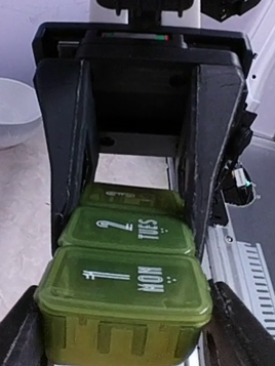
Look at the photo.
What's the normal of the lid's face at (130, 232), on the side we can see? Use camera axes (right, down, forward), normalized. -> x=0.10, y=-0.90, z=-0.43
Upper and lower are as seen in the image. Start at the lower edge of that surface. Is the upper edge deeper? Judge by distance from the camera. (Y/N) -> Y
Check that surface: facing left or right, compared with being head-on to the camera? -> Right
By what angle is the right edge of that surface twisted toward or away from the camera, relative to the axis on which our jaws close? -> Away from the camera by 6°
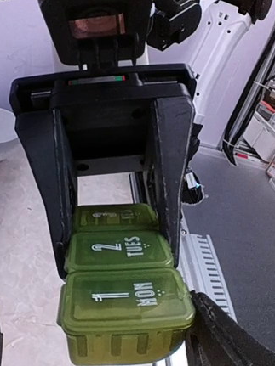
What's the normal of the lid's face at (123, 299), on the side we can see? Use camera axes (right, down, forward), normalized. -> x=0.01, y=-0.92, z=-0.40
